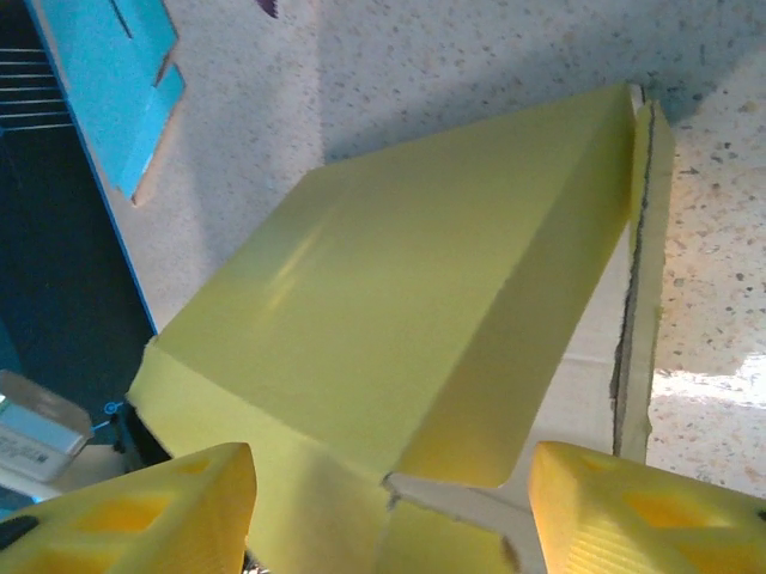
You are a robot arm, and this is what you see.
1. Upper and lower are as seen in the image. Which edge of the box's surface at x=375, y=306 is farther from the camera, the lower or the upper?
the upper edge
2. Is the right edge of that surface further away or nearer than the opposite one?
nearer
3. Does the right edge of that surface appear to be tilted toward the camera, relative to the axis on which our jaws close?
yes
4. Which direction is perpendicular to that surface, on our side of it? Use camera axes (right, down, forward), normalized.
x=-0.57, y=-0.65, z=-0.50
